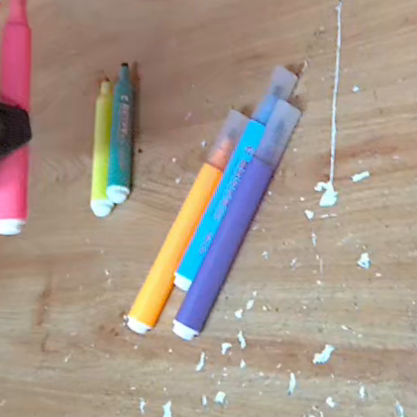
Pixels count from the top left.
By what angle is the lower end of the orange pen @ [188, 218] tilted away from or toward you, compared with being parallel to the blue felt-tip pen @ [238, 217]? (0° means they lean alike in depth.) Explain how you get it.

Ends: lower [134, 331]; upper [239, 112]
Axis, upper to lower (right, down, forward): x=-0.44, y=0.90, z=-0.05
Other ends: lower [182, 338]; upper [290, 104]
Other axis, upper to lower: x=-0.45, y=0.89, z=-0.07
Result: away by 1 degree

